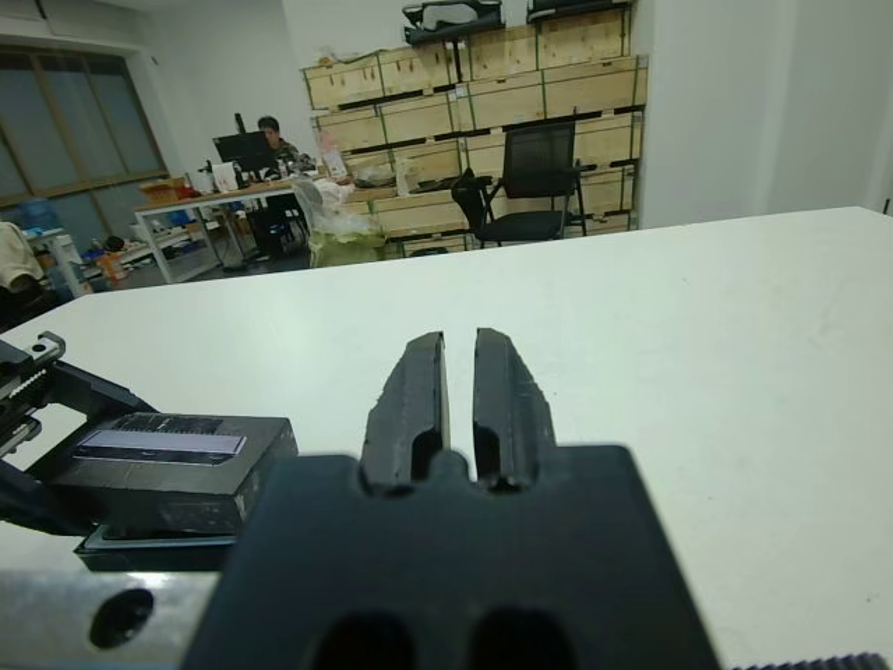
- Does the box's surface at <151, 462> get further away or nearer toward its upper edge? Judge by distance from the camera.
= Further away.
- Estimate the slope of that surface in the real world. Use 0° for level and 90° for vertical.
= 7°.
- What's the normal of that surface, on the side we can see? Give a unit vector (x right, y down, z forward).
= (-0.07, -0.87, -0.50)
